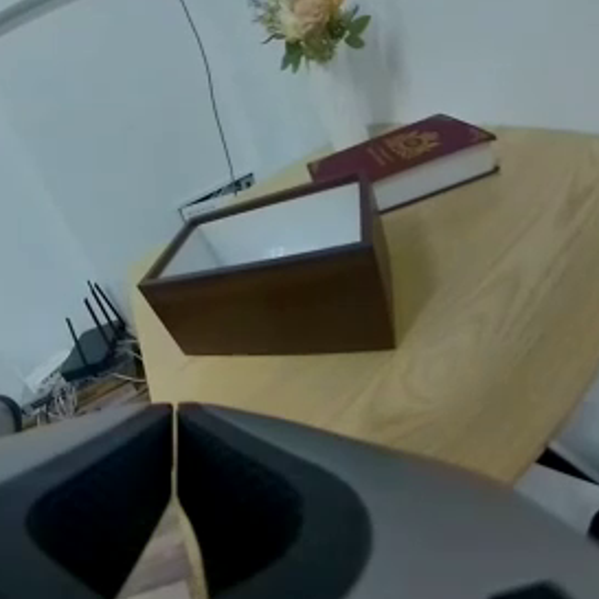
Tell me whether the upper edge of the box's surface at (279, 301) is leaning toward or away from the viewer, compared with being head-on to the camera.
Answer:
Toward the viewer.
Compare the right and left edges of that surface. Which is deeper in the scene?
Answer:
The left edge.
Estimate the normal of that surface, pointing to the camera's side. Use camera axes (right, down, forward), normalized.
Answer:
(-0.16, 0.66, -0.73)
